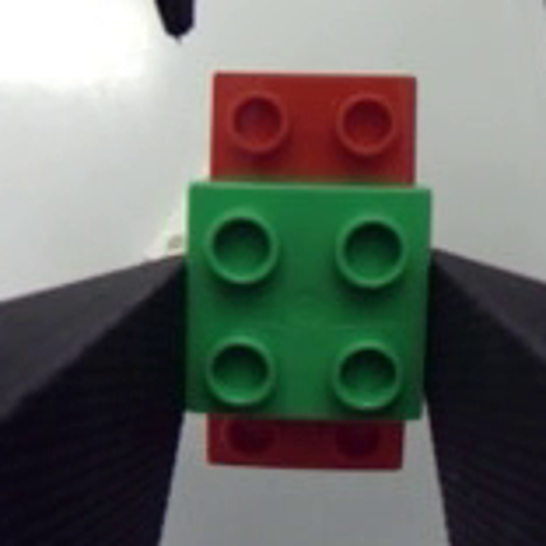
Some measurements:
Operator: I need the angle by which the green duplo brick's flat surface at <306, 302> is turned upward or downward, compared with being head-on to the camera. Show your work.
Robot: Normal (right, down, forward): (-0.05, 0.08, -1.00)
Result: 7° downward.
